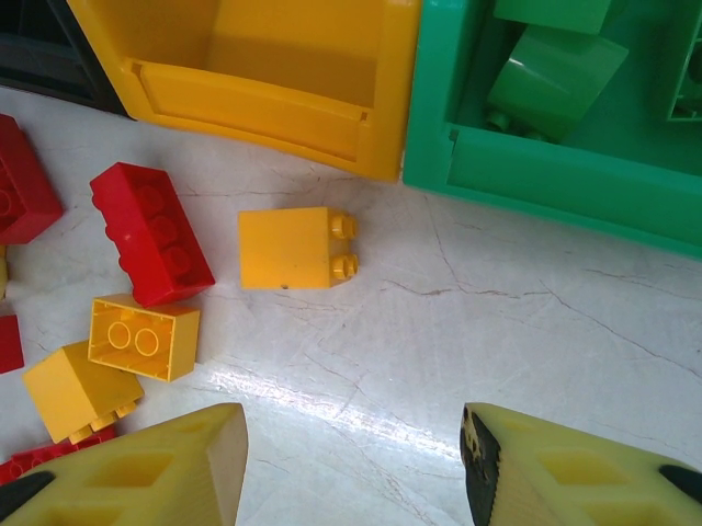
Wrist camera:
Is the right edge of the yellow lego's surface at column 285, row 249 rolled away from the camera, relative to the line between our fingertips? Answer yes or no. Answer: no
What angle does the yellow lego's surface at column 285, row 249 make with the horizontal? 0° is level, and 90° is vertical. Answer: 0 degrees
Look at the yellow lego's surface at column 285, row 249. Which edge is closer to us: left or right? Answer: right
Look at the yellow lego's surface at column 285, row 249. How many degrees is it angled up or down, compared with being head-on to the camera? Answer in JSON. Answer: {"direction": "down", "degrees": 1}
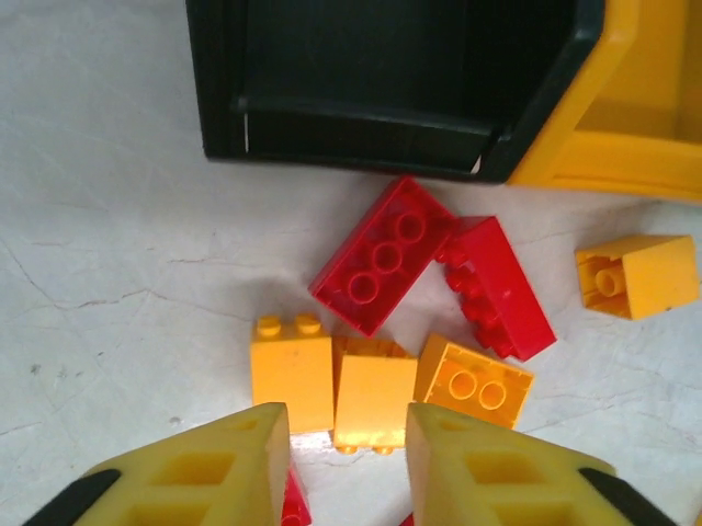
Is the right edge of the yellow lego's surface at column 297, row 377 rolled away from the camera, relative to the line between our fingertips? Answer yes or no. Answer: yes
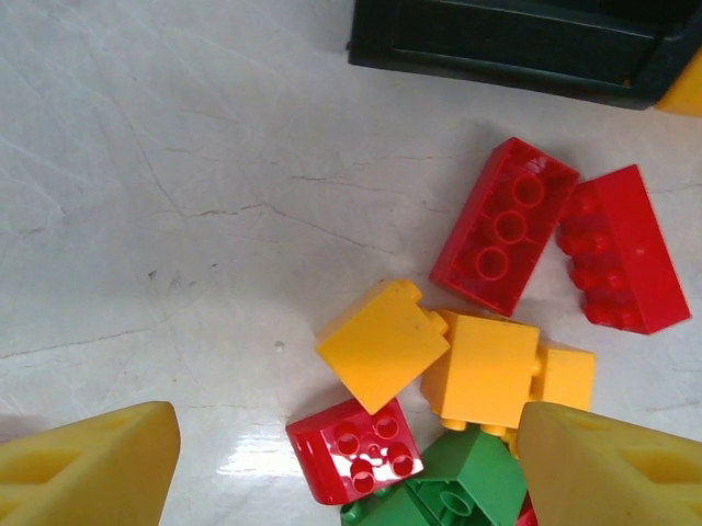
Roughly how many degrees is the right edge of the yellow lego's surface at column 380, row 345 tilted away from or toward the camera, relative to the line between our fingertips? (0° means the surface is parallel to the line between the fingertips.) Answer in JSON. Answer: {"direction": "away", "degrees": 4}
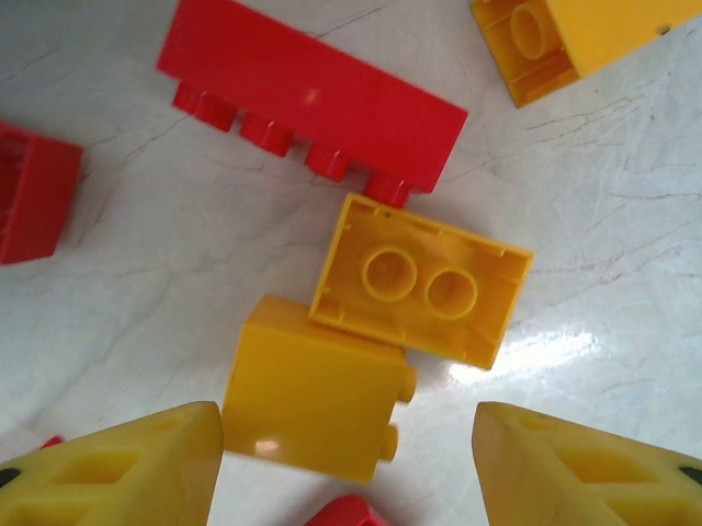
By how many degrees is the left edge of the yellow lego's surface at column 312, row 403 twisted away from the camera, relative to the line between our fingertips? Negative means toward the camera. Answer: -3
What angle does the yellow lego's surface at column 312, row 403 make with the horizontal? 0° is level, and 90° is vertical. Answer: 1 degree
